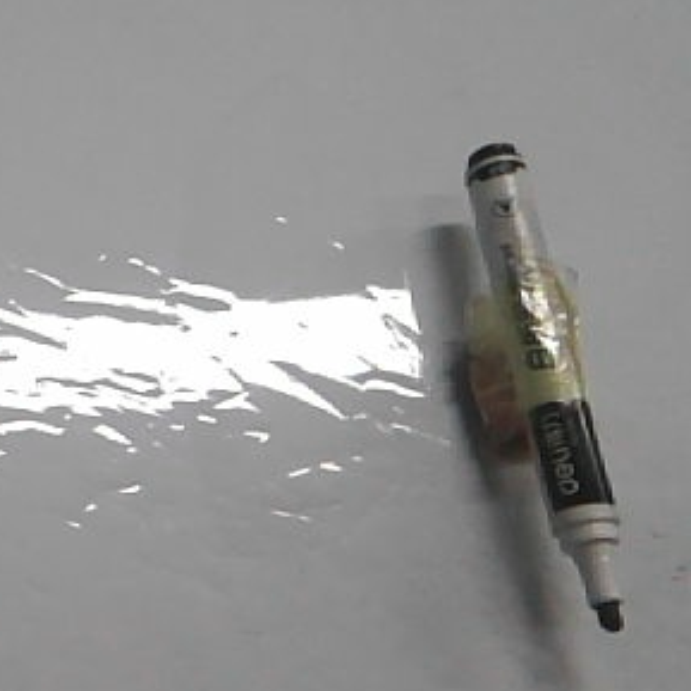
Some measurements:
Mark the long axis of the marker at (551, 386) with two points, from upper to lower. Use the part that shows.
(490, 144) and (612, 630)
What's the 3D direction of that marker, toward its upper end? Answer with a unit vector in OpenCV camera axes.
x=-0.17, y=-0.88, z=0.44
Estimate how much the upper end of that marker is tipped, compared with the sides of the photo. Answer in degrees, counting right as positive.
-14
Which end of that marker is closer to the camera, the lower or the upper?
lower
